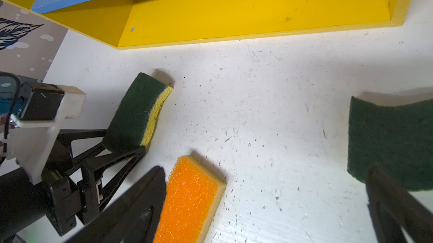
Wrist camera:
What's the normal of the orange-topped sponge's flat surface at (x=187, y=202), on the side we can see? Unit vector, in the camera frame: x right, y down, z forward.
x=-0.58, y=-0.14, z=-0.80
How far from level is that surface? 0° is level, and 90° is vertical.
1 degree
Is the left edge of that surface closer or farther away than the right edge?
Farther away
